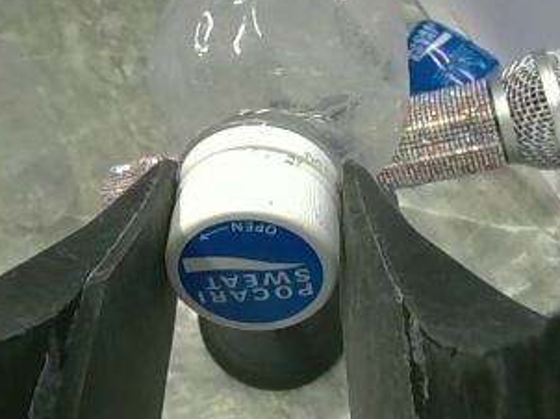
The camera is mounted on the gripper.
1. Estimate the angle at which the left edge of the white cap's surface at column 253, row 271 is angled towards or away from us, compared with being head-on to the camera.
5° away from us
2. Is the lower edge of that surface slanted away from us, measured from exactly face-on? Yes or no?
Yes
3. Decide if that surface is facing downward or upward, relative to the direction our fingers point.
Upward
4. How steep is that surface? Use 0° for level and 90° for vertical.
63°
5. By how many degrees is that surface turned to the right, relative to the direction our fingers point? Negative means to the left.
-1
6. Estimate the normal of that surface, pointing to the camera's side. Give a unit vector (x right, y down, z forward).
[-0.04, 0.62, -0.78]
